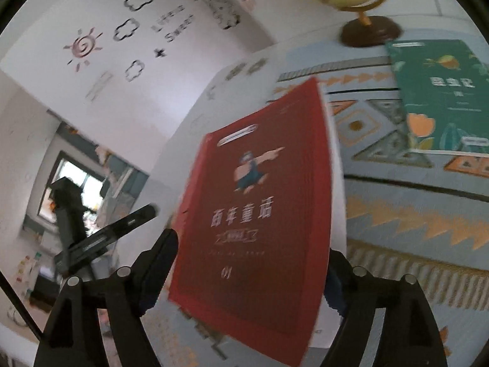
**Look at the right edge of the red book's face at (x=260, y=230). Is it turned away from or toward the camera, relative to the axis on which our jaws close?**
Toward

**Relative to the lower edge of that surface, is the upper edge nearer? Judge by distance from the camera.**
Nope

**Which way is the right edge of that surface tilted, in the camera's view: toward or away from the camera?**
Toward

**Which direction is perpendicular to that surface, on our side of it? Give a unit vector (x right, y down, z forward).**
x=-0.65, y=-0.45, z=-0.61

